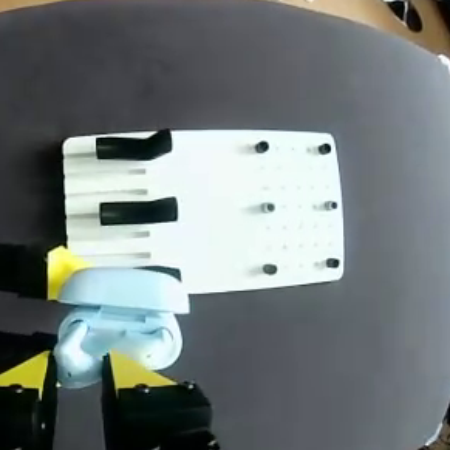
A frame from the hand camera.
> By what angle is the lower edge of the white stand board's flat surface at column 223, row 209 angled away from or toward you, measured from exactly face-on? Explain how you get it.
Normal (right, down, forward): x=0.27, y=-0.02, z=-0.96
Result: 4 deg toward.
